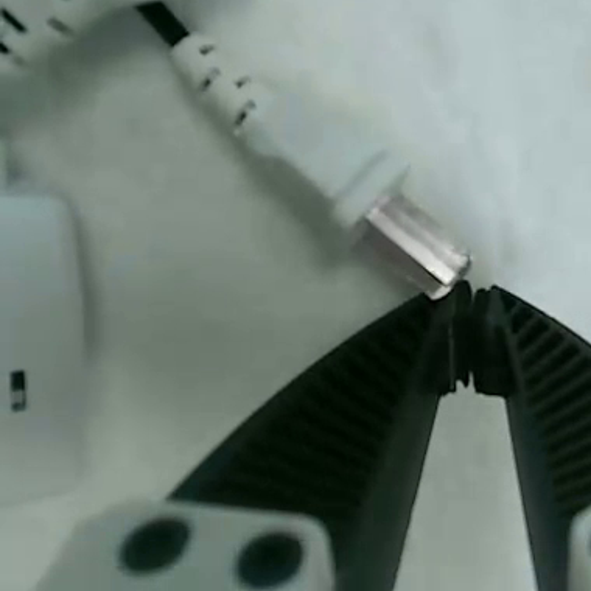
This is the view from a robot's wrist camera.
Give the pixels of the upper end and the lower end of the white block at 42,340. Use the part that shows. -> 39,190 and 47,497
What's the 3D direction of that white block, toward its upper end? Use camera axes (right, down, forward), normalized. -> [0.03, -0.95, -0.30]
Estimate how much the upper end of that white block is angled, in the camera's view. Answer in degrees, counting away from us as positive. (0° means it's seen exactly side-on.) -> -21
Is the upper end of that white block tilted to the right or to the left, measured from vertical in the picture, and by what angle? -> to the left by 1°
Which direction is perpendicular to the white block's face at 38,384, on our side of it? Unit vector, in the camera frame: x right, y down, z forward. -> [0.26, 0.32, -0.91]
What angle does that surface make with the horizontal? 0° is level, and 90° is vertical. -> 30°
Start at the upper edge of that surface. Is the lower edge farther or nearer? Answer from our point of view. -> farther
